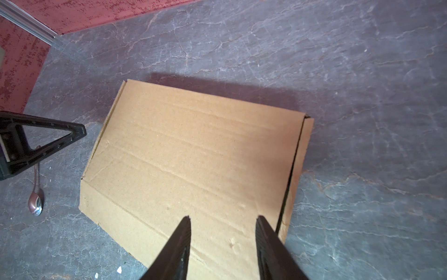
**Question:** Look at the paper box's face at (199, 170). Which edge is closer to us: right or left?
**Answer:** the right edge

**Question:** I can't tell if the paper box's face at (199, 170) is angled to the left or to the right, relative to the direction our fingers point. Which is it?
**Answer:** to the left

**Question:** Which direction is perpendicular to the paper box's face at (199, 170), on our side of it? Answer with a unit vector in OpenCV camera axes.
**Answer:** x=-0.29, y=-0.24, z=-0.92

